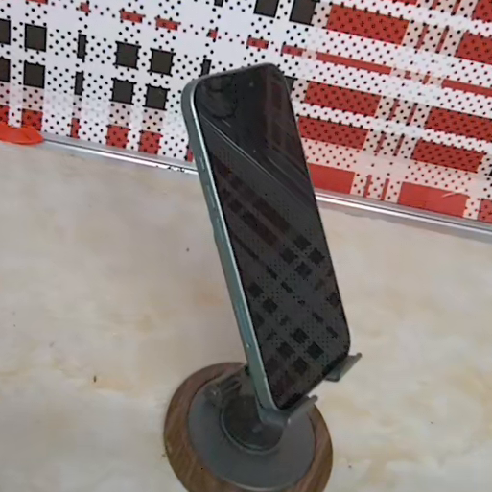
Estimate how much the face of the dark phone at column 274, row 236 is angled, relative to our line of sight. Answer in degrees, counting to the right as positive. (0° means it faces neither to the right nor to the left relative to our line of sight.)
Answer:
51
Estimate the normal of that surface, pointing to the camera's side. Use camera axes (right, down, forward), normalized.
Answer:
[0.75, -0.08, -0.66]
